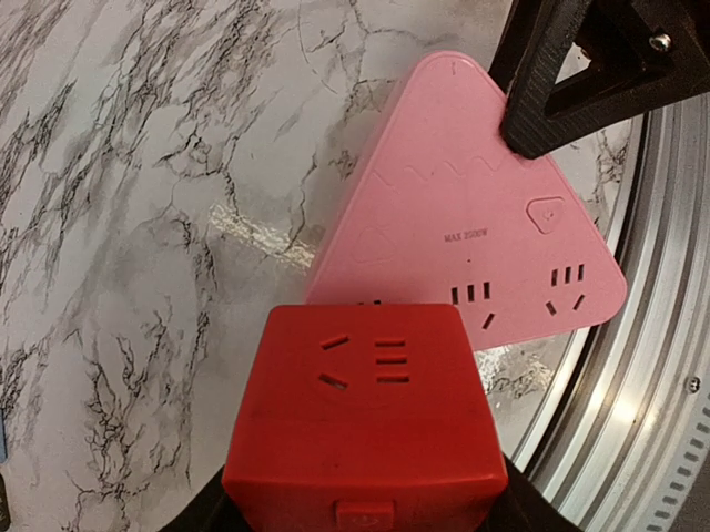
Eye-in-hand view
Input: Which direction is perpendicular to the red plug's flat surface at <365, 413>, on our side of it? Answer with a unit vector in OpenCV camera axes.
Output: x=-0.01, y=-0.86, z=-0.50
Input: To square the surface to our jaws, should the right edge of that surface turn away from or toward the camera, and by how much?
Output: Turn it 1 deg toward the camera.
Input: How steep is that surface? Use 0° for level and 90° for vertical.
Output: 52 deg.
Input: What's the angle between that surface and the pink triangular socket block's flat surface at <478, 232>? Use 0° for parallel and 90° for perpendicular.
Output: 83 deg.
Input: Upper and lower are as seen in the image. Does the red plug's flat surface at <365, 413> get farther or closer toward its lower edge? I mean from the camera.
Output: Closer.
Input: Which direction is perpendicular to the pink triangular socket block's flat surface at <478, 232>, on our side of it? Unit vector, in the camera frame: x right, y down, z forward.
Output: x=-0.05, y=0.39, z=-0.92
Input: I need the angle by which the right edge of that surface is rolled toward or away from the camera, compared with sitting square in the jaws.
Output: 2 deg toward the camera.
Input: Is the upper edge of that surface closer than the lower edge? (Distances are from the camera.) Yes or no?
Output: Yes.
